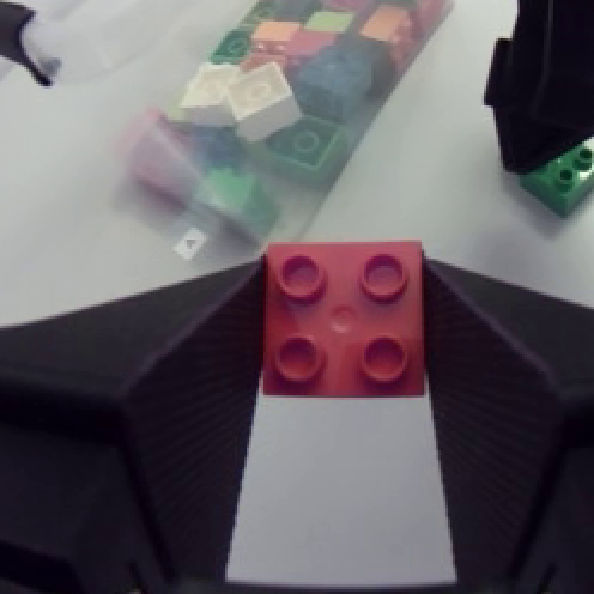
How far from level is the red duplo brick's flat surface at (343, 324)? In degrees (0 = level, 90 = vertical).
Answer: 19 degrees
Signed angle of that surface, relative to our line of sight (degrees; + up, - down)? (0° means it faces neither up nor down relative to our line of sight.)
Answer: 5
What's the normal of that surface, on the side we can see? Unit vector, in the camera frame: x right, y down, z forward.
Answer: x=-0.15, y=-0.14, z=-0.98
